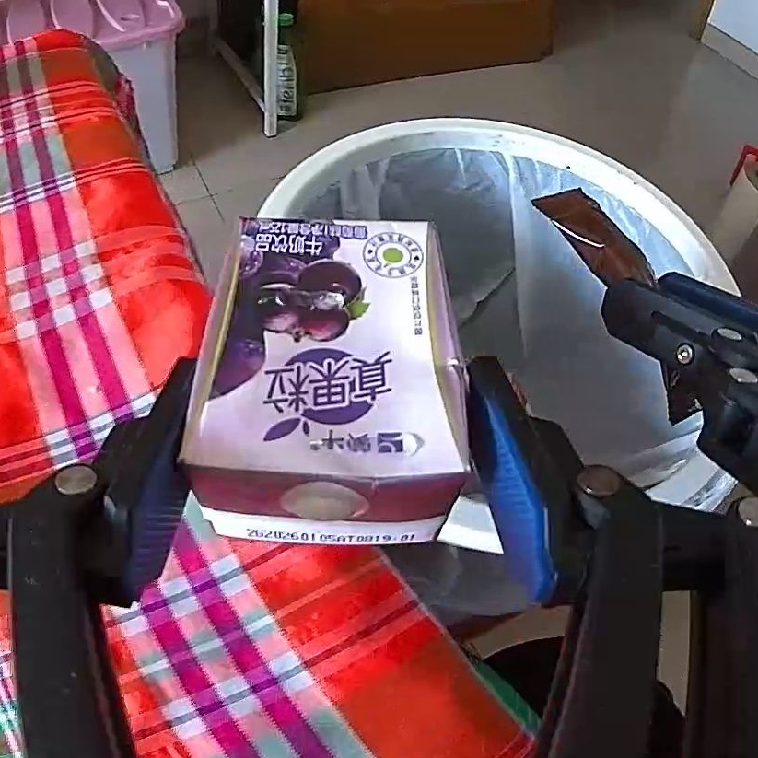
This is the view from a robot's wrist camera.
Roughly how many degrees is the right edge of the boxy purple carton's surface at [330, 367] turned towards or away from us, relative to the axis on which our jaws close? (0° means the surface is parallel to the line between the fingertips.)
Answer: 3 degrees away
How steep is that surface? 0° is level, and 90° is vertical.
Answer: 2 degrees
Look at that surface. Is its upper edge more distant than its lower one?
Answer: yes
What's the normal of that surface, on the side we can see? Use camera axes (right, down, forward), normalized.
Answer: [0.12, -0.55, -0.82]
